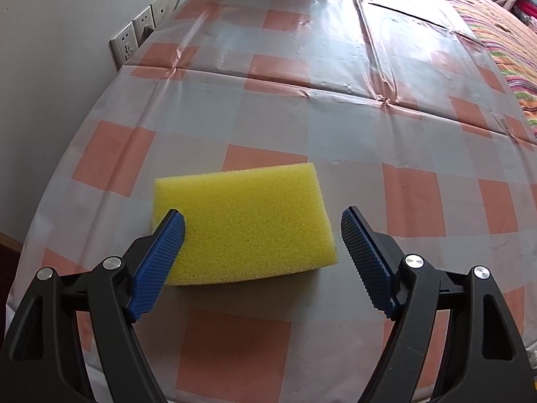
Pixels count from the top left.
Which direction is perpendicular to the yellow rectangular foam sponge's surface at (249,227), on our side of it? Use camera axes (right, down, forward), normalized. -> (0.06, -0.28, -0.96)
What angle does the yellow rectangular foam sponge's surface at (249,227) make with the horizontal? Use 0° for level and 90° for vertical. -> 6°
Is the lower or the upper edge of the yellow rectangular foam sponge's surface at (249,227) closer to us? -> The lower edge
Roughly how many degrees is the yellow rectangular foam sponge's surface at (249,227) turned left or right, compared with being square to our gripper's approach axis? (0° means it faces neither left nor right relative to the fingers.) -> Right by 2°
